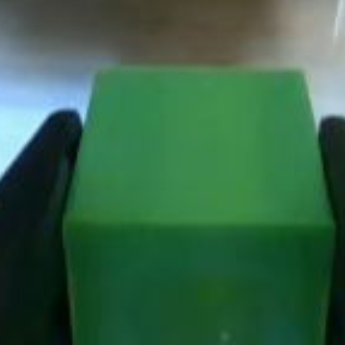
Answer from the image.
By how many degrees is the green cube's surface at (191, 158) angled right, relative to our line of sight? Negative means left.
2
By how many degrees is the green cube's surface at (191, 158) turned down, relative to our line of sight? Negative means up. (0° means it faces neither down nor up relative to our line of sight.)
-44
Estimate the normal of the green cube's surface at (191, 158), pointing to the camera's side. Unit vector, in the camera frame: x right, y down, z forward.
(0.02, -0.68, -0.73)
